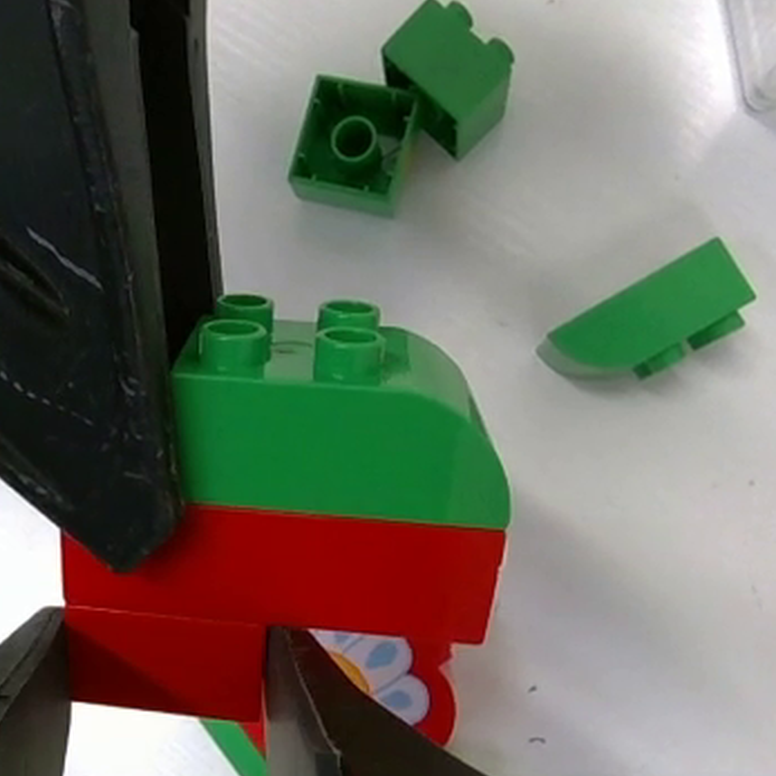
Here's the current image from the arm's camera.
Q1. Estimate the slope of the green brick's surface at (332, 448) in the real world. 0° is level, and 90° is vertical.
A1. 23°

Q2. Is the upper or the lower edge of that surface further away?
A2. lower

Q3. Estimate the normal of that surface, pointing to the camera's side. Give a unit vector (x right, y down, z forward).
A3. [0.05, 0.27, -0.96]

